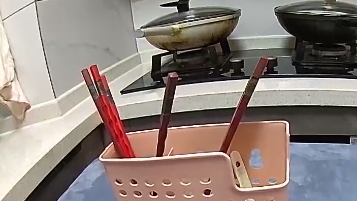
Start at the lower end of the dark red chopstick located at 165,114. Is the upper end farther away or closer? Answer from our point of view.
closer
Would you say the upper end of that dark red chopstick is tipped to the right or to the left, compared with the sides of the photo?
to the right
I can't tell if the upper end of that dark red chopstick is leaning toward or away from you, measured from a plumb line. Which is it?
toward me
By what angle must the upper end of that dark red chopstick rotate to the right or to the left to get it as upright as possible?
turn it 18° to the left
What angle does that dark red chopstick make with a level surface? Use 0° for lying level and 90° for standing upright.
62°
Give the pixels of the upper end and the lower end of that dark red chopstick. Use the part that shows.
173,72 and 159,156
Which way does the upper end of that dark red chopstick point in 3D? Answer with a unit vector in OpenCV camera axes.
[0.14, -0.78, -0.61]
